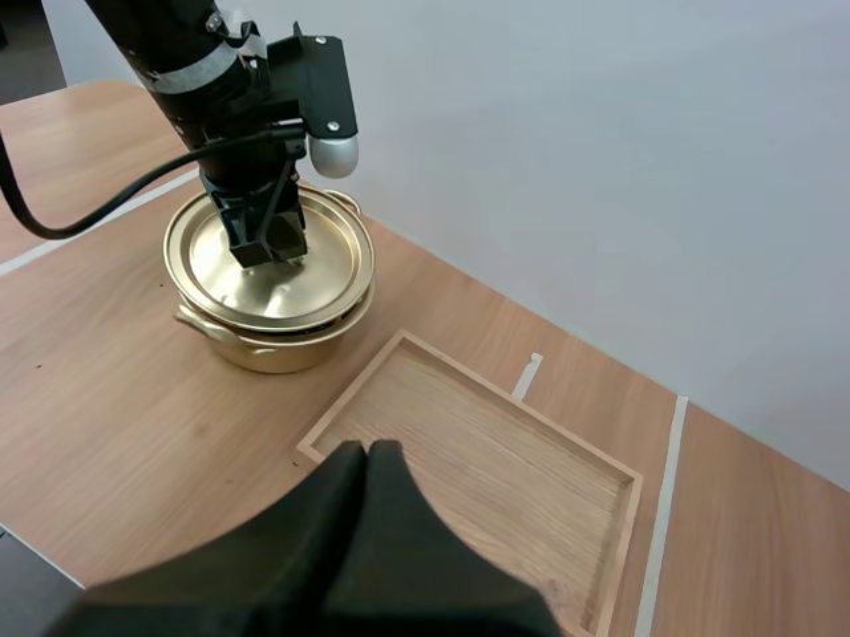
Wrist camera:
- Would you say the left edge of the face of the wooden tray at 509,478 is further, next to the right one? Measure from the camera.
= nope
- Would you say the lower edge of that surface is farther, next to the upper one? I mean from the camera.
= nope
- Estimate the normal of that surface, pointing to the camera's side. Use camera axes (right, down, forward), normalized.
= [0.26, -0.65, -0.72]
